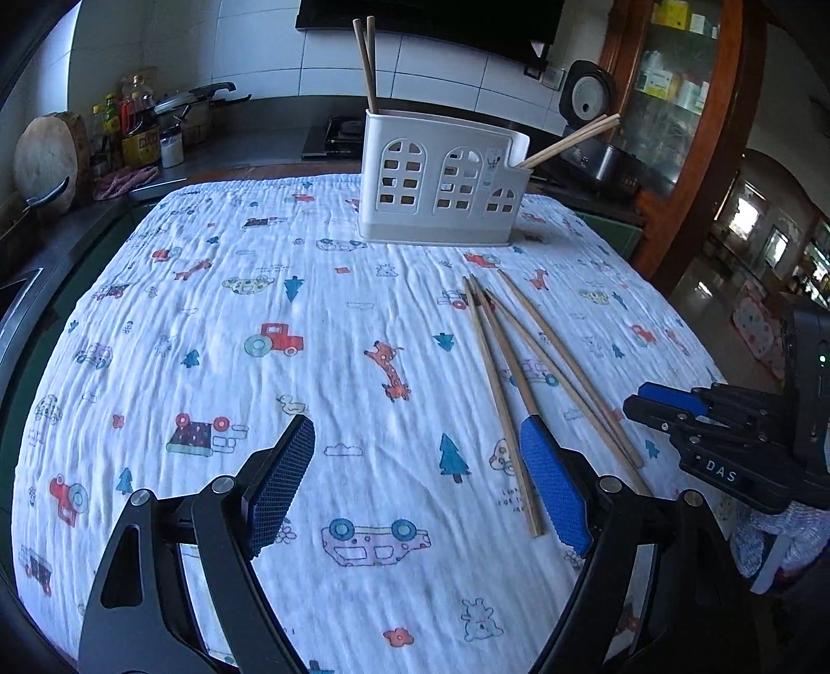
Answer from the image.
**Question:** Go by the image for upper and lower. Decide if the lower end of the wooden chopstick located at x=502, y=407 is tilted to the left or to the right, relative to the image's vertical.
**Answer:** Right

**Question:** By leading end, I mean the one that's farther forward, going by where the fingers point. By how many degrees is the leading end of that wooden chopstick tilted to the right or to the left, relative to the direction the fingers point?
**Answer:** Left by 7°

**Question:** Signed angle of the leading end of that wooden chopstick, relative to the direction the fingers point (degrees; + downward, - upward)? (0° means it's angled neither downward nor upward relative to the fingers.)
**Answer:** -31

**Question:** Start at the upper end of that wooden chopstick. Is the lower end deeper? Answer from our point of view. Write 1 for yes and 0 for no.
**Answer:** 0

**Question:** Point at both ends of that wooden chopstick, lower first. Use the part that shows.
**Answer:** x=536, y=536 and x=461, y=278

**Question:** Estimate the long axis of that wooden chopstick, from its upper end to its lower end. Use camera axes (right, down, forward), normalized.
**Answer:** (0.10, 0.73, -0.68)

